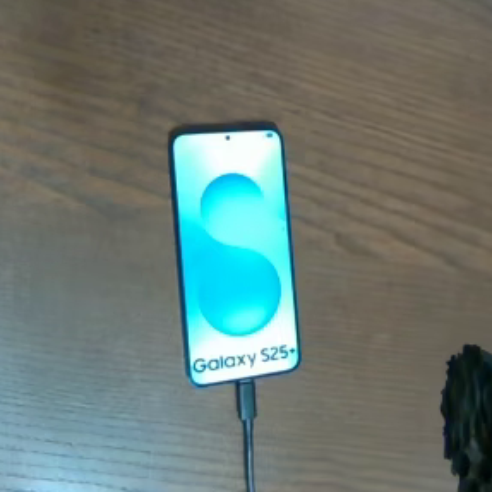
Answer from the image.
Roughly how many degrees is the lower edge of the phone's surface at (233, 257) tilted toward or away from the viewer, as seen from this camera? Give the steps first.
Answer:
Normal (right, down, forward): [0.33, 0.05, -0.94]
Result: Away by 4°
